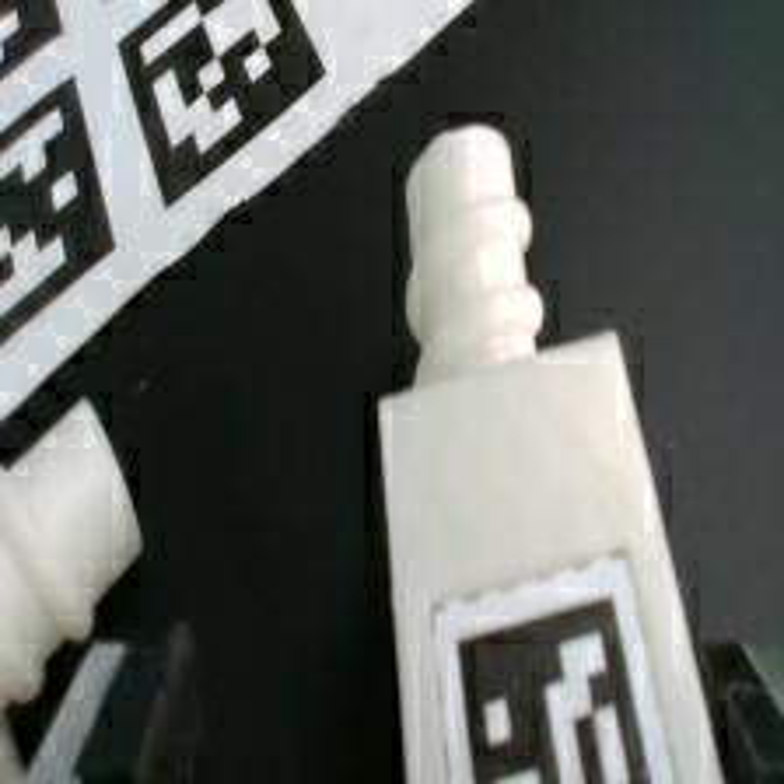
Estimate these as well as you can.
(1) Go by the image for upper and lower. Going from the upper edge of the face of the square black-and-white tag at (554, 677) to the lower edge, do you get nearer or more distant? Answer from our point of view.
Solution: Nearer
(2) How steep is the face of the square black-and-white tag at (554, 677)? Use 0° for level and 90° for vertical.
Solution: 2 deg
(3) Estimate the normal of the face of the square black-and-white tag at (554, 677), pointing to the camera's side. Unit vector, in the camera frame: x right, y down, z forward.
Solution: (-0.11, -0.49, -0.86)
